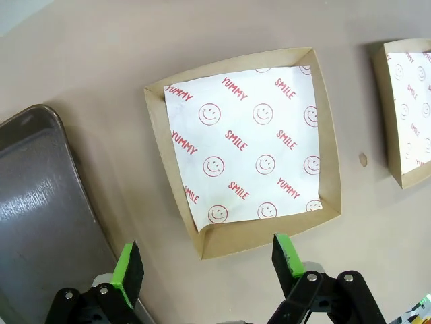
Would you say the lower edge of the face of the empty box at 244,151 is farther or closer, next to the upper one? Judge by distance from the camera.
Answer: farther
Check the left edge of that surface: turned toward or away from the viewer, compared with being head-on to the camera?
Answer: toward the viewer
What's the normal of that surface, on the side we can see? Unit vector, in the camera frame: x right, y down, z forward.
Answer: (0.07, 0.22, -0.97)
